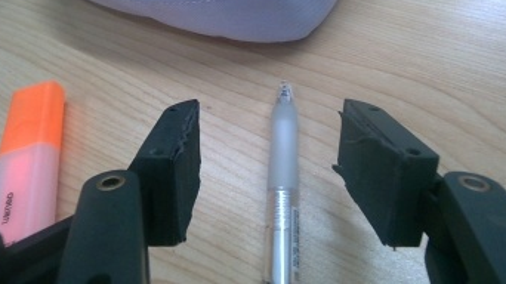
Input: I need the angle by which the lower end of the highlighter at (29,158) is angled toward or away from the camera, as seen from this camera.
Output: Toward by 36 degrees
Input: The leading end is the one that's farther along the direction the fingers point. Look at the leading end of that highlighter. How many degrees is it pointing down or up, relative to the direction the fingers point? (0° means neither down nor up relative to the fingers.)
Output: Up by 32 degrees
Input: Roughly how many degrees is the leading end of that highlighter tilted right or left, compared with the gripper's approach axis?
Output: Left by 18 degrees
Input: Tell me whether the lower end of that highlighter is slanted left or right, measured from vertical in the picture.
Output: Left
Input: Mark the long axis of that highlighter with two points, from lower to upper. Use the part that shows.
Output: (15,244) and (42,80)
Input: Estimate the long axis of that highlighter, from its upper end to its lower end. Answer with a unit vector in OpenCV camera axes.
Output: (0.29, 0.80, -0.52)
